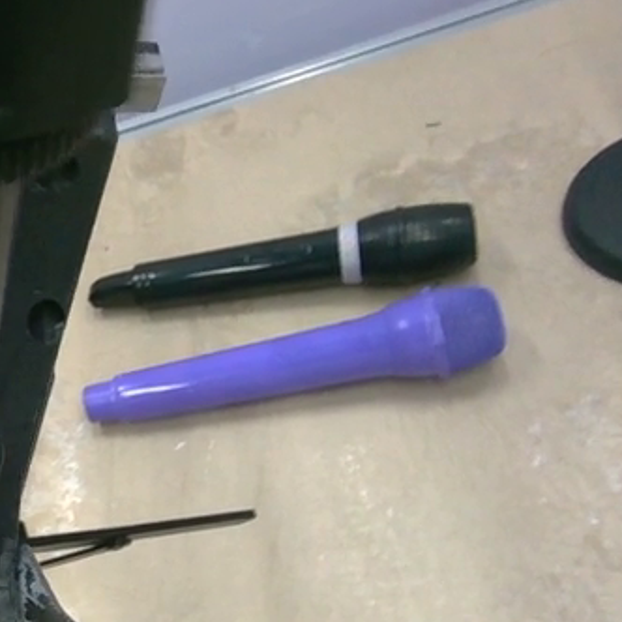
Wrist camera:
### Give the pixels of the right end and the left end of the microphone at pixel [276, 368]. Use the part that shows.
[502, 321] and [85, 408]

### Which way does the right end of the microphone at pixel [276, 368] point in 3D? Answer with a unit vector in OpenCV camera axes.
x=0.97, y=-0.22, z=-0.08

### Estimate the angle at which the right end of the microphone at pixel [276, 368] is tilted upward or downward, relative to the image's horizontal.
upward by 12 deg

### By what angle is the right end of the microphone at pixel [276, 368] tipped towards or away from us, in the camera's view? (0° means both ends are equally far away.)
towards us by 7 deg

